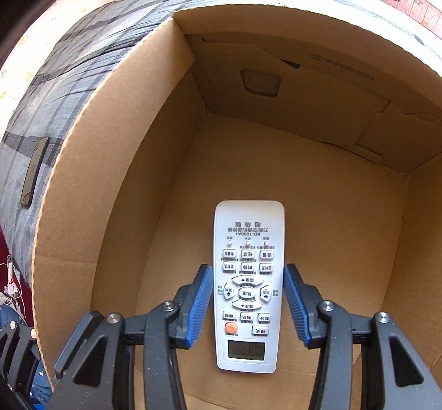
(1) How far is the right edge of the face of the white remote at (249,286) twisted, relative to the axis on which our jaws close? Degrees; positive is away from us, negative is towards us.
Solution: -5
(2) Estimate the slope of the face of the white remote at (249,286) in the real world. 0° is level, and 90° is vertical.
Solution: 5°
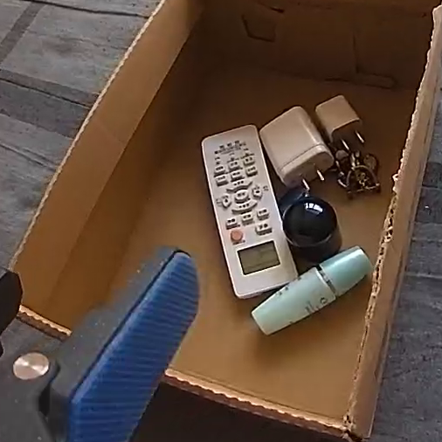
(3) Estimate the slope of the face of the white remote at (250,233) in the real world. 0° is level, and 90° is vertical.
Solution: 5°
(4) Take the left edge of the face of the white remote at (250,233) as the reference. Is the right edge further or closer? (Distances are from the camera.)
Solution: closer
